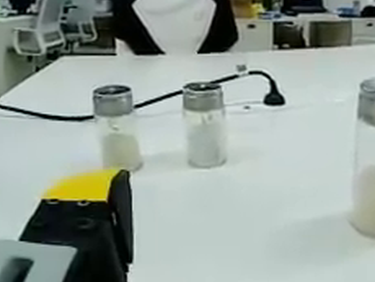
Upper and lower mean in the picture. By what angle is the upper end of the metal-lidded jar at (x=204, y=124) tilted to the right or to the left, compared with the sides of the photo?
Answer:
7 degrees left
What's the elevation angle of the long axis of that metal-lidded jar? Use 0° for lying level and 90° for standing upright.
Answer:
87 degrees
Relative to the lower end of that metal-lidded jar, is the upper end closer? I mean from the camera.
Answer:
Yes
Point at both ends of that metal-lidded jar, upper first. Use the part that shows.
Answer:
(x=200, y=83) and (x=210, y=166)
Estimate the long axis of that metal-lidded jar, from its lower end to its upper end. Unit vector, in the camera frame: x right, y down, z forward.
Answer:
(-0.11, -0.92, -0.38)
